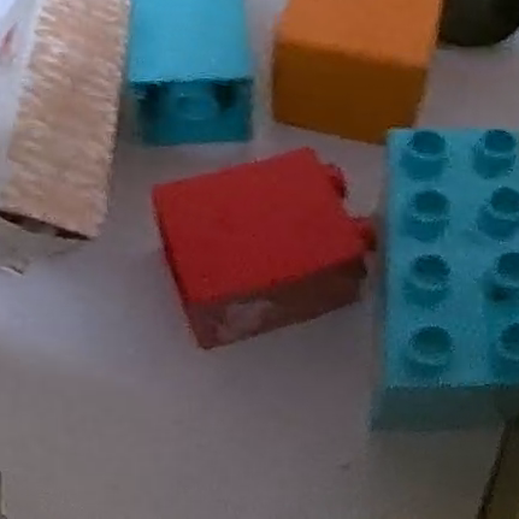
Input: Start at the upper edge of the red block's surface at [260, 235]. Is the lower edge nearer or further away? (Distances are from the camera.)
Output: Nearer
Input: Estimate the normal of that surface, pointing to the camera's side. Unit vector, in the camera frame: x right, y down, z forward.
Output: x=-0.02, y=-0.41, z=-0.91
